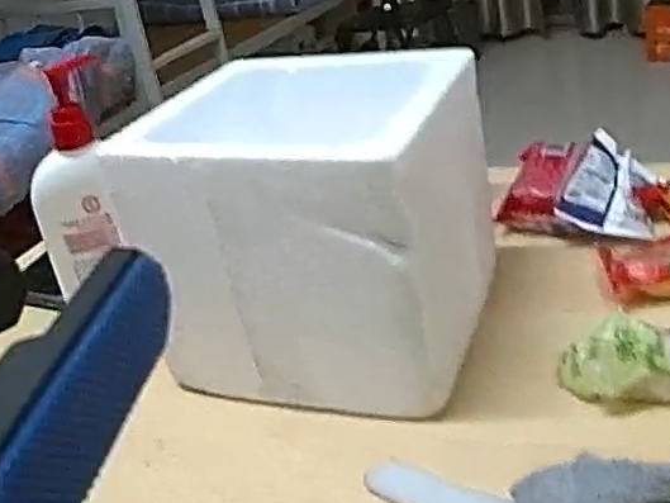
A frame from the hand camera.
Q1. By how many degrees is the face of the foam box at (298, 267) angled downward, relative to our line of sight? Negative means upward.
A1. 34

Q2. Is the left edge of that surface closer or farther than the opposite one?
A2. farther

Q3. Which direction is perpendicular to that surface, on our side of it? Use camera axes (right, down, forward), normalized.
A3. x=-0.34, y=0.50, z=-0.79

